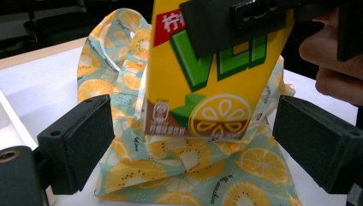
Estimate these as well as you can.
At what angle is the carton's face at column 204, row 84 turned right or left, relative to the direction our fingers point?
3 degrees right
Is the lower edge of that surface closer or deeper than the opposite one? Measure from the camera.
deeper
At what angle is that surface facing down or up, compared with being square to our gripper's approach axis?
13 degrees down
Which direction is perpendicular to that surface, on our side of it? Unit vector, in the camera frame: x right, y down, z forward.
(0.05, 0.51, -0.86)
